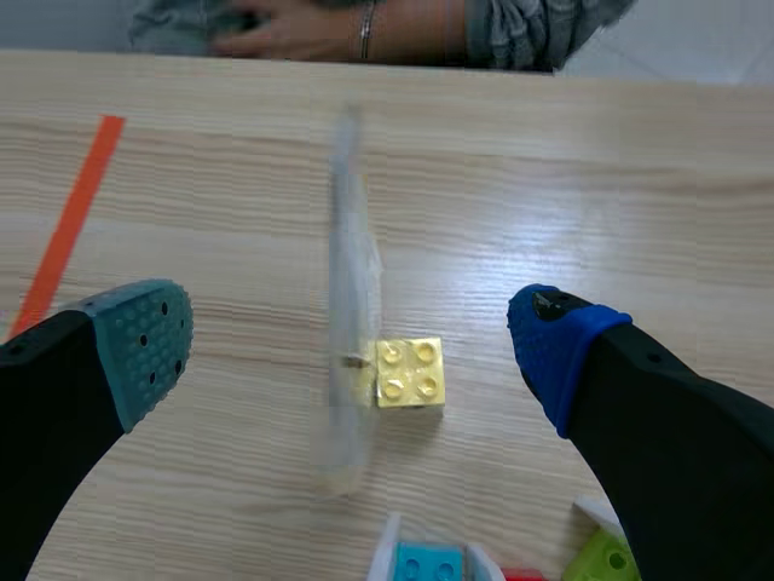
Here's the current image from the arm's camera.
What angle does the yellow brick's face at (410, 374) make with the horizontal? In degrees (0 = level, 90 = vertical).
6°.

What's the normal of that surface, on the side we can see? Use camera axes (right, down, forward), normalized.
[-0.03, -0.26, -0.96]

